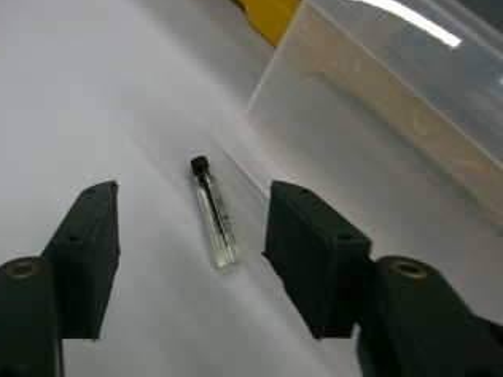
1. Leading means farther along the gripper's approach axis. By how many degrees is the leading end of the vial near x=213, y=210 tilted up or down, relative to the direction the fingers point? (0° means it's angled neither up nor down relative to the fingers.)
Up by 49 deg.
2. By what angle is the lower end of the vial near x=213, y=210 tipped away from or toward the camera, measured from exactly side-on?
Toward by 17 deg.
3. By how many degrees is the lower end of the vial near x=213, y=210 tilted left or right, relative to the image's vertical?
Right by 17 deg.
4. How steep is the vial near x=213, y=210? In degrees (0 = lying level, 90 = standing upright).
1 deg.
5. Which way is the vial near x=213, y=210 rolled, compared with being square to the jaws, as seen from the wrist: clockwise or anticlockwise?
Anticlockwise.
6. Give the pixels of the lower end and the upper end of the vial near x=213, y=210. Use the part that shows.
x=230, y=266 and x=197, y=157
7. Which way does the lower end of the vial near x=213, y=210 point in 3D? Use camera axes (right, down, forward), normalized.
x=0.31, y=0.90, z=-0.31
